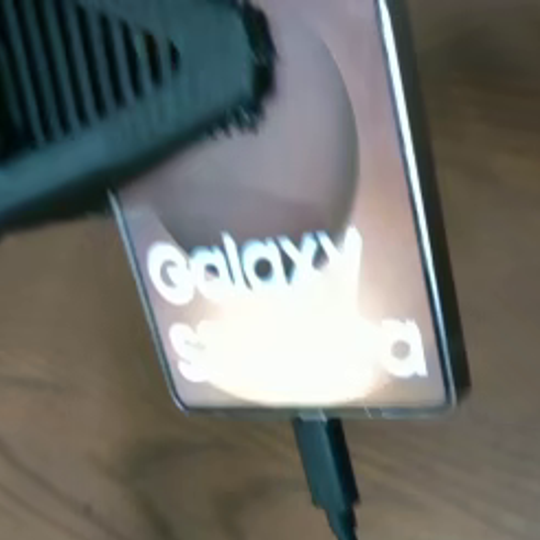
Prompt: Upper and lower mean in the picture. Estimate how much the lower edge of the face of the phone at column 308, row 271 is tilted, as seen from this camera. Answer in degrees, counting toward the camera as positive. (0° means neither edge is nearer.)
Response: -15

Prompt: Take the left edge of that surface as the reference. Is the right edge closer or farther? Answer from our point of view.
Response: Closer.

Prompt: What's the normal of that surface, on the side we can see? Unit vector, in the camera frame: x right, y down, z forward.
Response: (-0.59, 0.21, -0.78)

